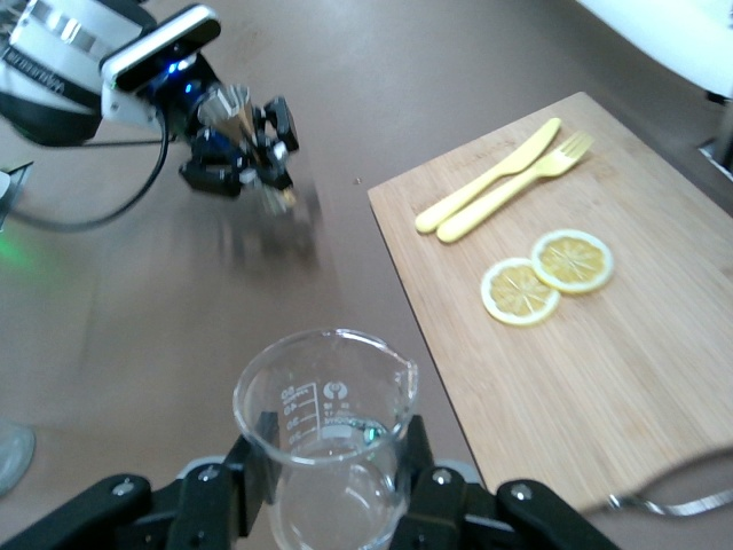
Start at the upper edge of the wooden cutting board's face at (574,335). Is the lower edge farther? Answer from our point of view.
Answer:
no
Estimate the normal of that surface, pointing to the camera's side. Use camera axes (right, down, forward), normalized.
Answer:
[-0.33, -0.52, -0.79]
